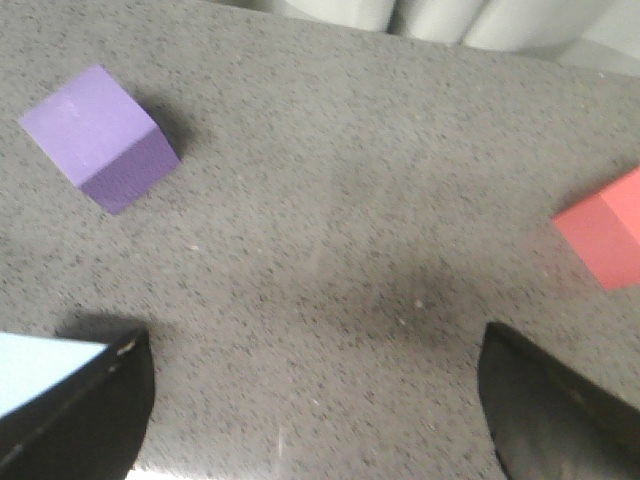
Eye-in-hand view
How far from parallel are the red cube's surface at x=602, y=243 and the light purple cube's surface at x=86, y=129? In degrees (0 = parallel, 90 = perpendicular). 90°
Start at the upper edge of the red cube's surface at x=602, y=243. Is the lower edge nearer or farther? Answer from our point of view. Farther
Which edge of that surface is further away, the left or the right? The left edge
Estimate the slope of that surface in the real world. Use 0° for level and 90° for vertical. 90°
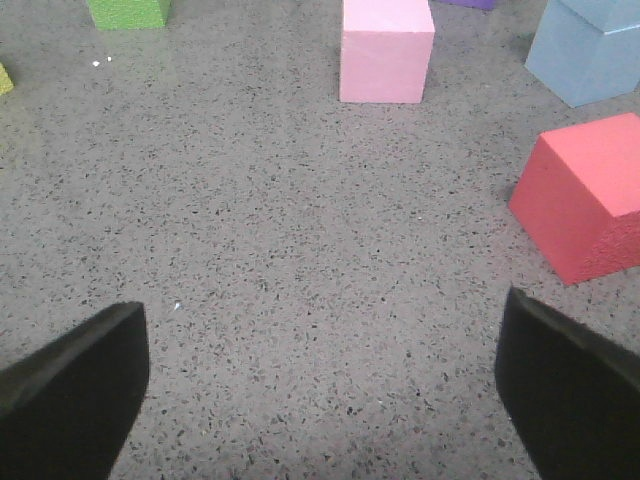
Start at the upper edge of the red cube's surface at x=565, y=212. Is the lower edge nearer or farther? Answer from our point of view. Farther
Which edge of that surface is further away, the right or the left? The left edge
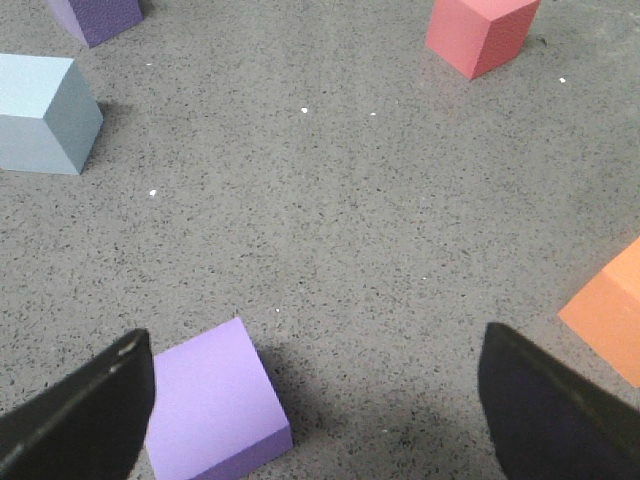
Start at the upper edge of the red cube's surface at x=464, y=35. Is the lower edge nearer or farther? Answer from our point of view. Farther
